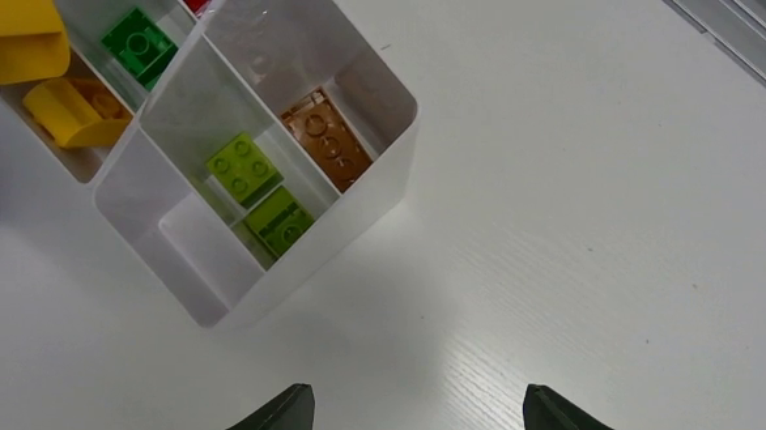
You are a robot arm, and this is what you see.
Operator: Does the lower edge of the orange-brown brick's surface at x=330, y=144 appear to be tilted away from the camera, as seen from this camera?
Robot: no
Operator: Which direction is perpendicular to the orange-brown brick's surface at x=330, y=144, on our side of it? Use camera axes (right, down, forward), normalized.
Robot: x=0.00, y=-0.18, z=-0.98
